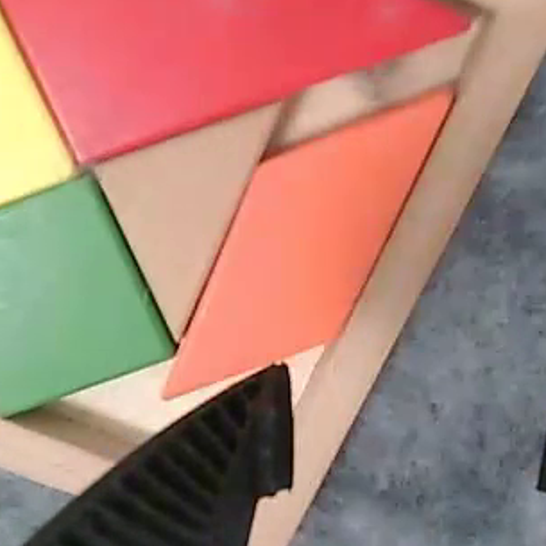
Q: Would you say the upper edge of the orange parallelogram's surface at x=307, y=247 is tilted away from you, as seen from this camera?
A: nope
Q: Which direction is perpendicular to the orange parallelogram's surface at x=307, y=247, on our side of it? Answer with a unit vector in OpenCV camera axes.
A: x=-0.03, y=0.34, z=-0.94
